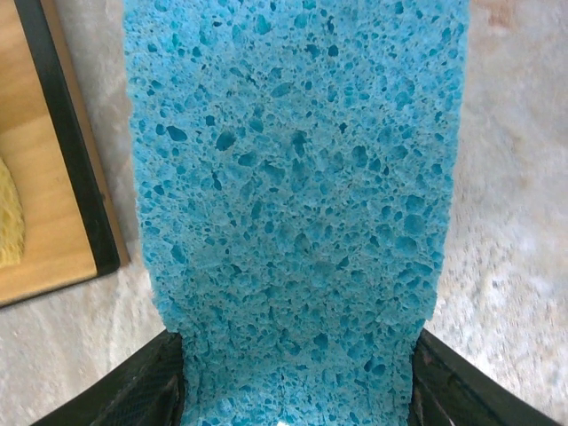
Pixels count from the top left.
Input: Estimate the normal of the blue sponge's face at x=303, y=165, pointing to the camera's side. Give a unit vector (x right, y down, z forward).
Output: x=-0.08, y=0.18, z=-0.98
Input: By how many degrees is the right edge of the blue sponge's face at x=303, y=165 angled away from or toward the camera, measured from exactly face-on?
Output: toward by 1°
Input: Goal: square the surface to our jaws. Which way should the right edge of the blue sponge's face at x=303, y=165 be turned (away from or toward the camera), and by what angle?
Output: turn it away from the camera by 3°
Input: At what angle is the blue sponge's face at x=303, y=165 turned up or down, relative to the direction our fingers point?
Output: up by 16°
